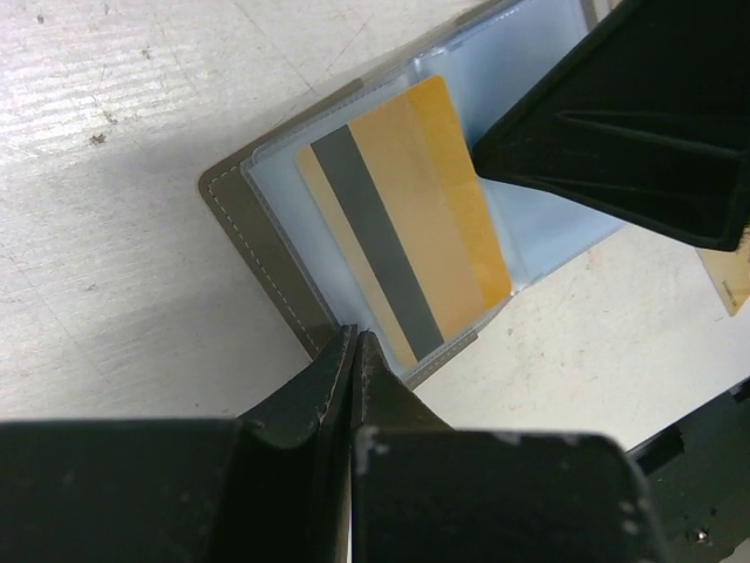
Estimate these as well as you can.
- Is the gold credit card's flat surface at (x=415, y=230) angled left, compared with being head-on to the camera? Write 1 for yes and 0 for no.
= 0
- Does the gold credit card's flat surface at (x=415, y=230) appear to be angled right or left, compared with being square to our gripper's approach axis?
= right
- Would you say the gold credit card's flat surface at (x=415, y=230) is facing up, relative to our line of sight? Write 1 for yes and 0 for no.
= 0
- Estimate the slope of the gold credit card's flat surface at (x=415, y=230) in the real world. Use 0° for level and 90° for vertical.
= 4°
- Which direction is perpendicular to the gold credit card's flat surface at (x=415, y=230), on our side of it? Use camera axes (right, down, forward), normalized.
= x=0.36, y=0.25, z=-0.90
